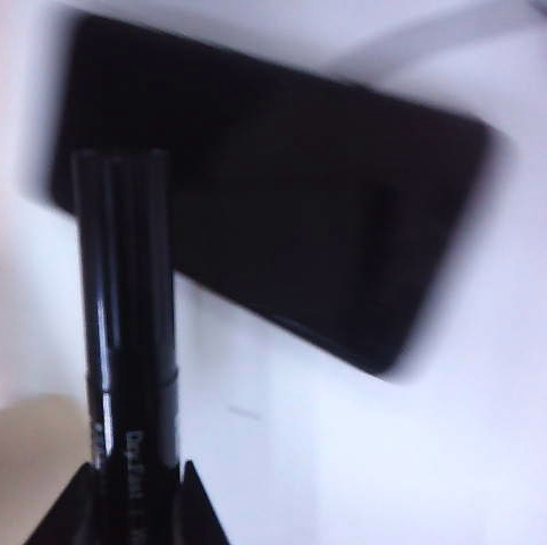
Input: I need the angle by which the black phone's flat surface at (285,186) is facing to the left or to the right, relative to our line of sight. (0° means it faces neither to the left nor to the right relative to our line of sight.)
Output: 23 degrees left
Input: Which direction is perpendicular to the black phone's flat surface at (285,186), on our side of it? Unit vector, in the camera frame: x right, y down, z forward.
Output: [-0.40, 0.14, -0.90]
